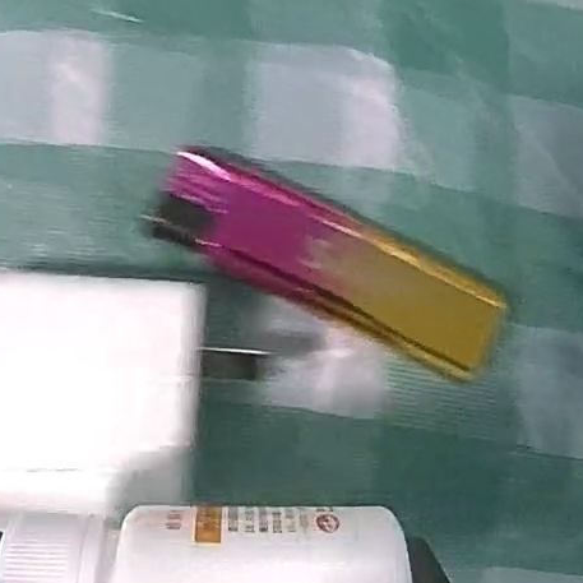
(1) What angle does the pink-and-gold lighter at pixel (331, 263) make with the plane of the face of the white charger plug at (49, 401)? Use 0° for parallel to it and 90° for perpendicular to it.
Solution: 0°
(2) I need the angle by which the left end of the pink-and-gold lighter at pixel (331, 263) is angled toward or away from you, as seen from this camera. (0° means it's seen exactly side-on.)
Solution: toward by 3°
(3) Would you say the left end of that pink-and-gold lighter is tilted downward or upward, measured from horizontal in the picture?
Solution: up
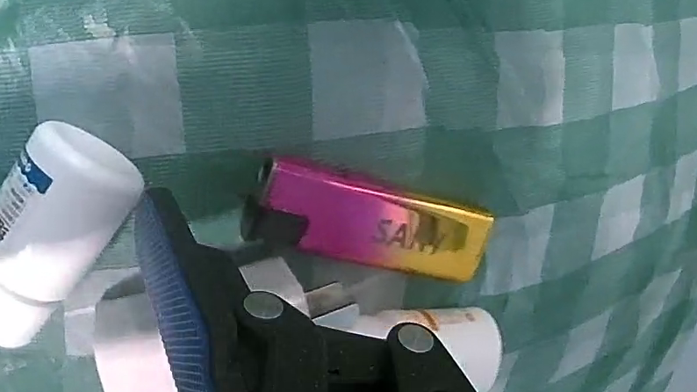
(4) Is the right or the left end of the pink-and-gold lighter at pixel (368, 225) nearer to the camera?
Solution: left
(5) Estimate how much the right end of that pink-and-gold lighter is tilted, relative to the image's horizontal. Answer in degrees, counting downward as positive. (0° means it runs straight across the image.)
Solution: 15
